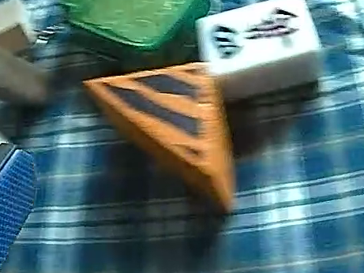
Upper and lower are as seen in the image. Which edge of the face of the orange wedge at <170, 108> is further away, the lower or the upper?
upper
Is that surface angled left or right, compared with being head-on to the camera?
left
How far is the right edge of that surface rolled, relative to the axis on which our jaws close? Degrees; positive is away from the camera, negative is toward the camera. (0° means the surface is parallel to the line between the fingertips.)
-12
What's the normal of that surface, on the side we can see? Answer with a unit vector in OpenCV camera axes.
[-0.27, -0.49, -0.83]
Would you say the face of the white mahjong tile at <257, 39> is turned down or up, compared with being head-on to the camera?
up
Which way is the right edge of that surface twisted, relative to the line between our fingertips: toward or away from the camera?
toward
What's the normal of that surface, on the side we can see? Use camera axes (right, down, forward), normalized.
[-0.28, -0.47, -0.84]
